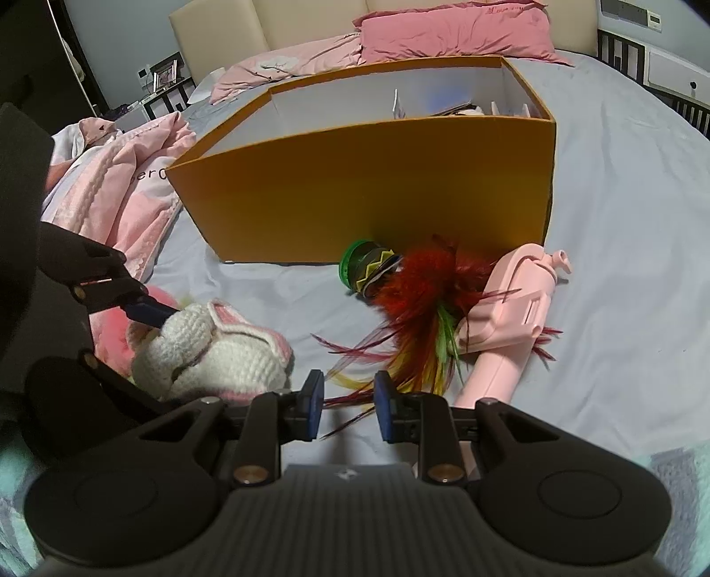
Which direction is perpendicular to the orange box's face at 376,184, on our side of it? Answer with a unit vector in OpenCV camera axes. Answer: [-0.25, 0.75, -0.62]
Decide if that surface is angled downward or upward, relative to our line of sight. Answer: Downward
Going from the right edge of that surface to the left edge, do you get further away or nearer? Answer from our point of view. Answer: Further away
